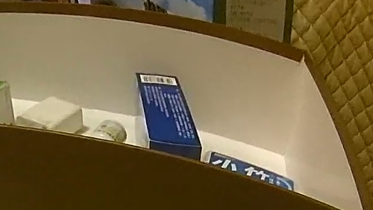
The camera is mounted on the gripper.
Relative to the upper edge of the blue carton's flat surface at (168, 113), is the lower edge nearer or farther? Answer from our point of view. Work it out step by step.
Normal (right, down, forward): x=0.15, y=-0.88, z=-0.44
Result: Nearer
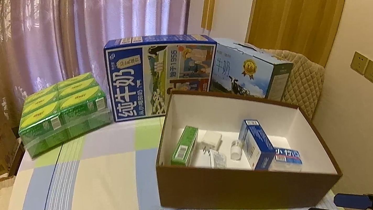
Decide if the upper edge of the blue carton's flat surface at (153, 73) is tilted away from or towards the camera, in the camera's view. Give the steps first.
Normal (right, down, forward): x=0.23, y=0.51, z=-0.82
Result: Towards
